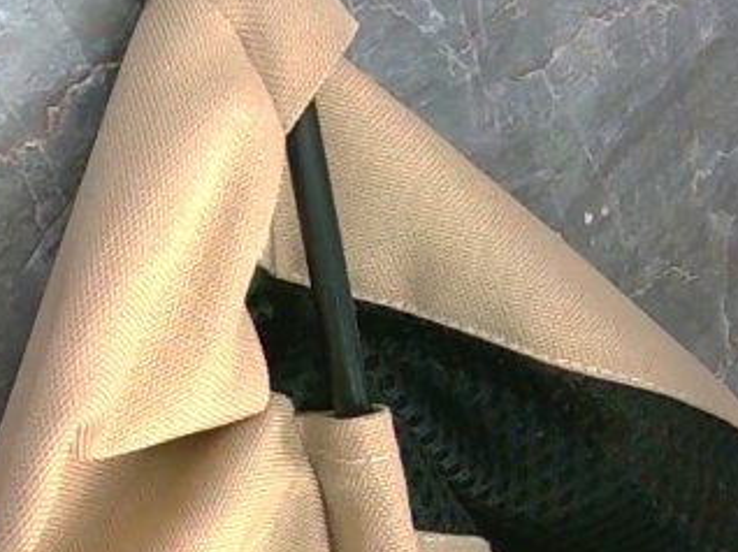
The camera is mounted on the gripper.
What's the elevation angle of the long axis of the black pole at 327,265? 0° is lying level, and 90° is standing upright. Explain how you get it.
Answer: Ends: lower 356,416; upper 296,109
Axis, upper to lower (right, down, forward): [0.21, 0.97, -0.14]
Up: [0.78, 0.04, -0.63]
Result: 17°
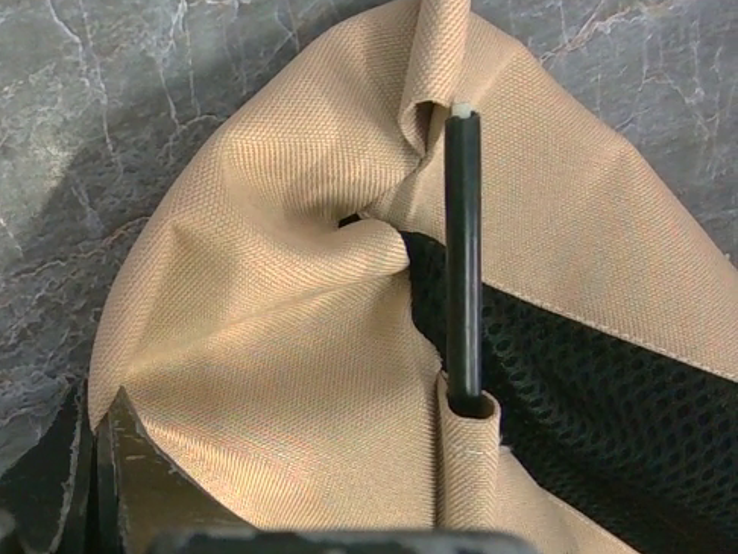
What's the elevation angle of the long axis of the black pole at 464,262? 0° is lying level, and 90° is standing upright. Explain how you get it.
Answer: Ends: upper 463,104; lower 464,416
Axis, lower to upper (right, down, forward): [-0.05, -0.95, -0.31]
Up: [0.64, 0.31, -0.70]
Result: 7°
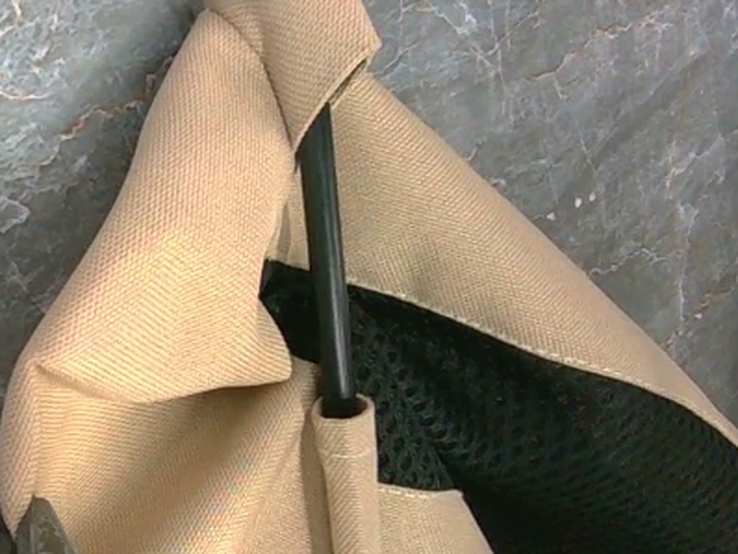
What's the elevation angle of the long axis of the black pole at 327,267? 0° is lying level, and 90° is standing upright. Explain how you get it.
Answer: Ends: upper 311,109; lower 342,418
Axis, lower to upper (right, down, forward): [-0.12, -0.99, -0.03]
Up: [0.78, 0.12, -0.61]
Result: 11°
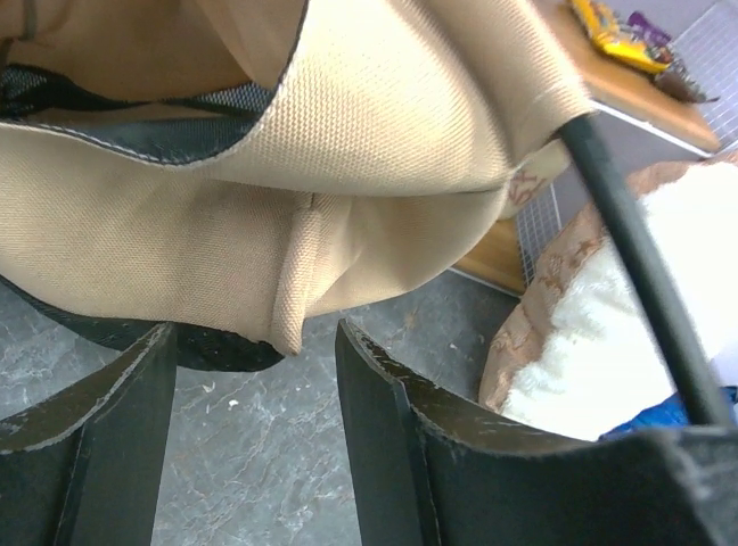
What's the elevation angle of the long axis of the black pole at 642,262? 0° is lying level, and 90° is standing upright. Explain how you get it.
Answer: Ends: upper 576,118; lower 718,427
Axis, lower to upper (right, down, forward): [-0.37, -0.93, 0.02]
Up: [0.48, -0.53, -0.69]
Result: 18°
